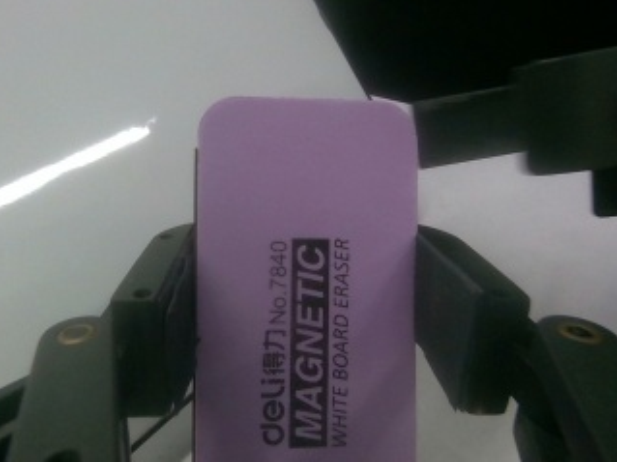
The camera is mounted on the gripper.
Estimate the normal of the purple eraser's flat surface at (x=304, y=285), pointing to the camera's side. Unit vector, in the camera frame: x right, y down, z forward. (0.12, -0.03, -0.99)
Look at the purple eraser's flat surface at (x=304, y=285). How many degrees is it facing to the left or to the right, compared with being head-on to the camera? to the right by 6 deg
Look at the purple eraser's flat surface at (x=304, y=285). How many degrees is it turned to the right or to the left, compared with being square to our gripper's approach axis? 0 deg
